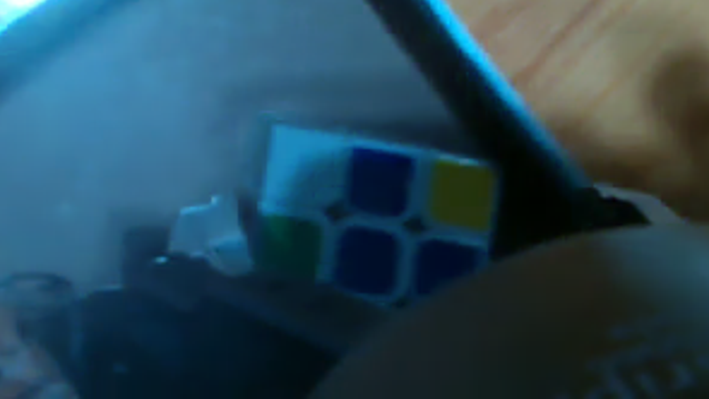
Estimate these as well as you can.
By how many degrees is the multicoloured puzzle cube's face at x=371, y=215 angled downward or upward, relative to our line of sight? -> down by 10 degrees
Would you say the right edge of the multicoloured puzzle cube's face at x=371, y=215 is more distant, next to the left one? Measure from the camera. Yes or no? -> yes
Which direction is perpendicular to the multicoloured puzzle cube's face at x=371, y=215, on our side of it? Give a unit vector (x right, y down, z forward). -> [0.20, 0.17, -0.97]
